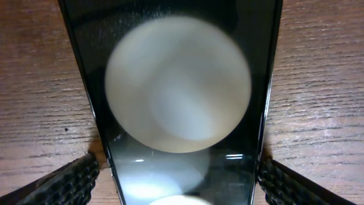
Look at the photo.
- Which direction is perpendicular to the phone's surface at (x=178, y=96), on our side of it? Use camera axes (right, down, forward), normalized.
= x=-0.01, y=0.38, z=-0.93
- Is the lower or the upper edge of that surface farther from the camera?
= the lower edge
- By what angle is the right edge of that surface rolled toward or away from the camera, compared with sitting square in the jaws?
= 1 degree toward the camera
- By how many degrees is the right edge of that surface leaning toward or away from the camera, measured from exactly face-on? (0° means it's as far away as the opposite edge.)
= 2 degrees toward the camera
